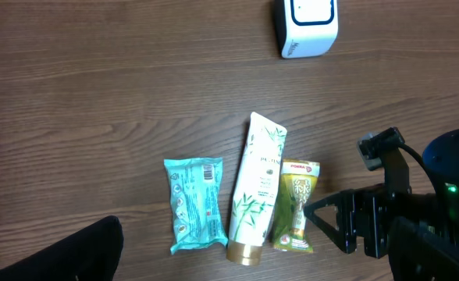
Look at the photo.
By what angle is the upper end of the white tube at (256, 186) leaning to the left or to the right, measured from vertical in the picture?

11 degrees to the right

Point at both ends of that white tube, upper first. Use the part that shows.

(269, 115) and (240, 263)

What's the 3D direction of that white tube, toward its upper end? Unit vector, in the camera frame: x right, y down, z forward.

(0.22, -0.94, 0.26)

